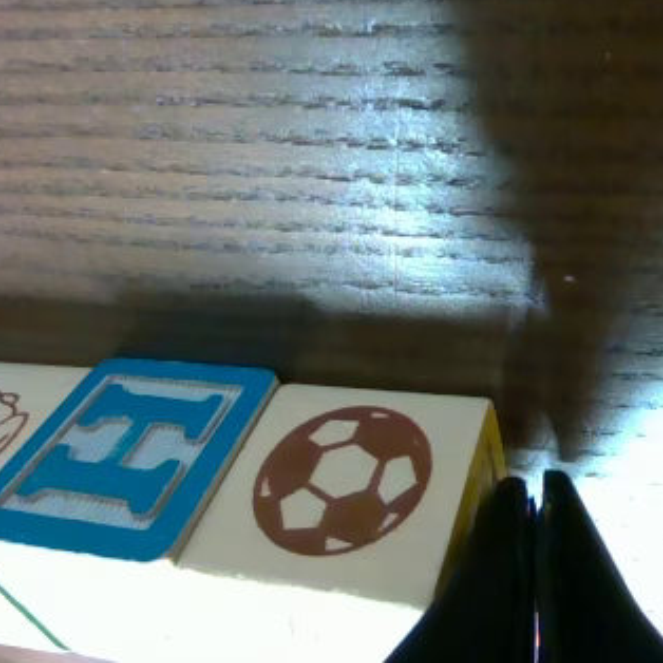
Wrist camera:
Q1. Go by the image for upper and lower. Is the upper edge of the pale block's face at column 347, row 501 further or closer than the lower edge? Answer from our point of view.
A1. further

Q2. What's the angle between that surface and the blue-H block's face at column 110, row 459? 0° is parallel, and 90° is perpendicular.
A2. 3 degrees

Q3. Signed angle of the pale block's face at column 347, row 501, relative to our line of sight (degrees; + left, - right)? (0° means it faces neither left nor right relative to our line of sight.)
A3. 18

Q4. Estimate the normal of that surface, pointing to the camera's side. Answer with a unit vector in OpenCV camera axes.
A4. x=-0.28, y=-0.65, z=-0.71

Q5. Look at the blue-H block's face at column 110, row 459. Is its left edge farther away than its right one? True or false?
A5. true

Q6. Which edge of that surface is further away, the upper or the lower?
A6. upper

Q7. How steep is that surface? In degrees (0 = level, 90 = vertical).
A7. 82 degrees

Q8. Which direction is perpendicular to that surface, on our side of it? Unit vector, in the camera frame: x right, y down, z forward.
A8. x=-0.32, y=-0.65, z=-0.69

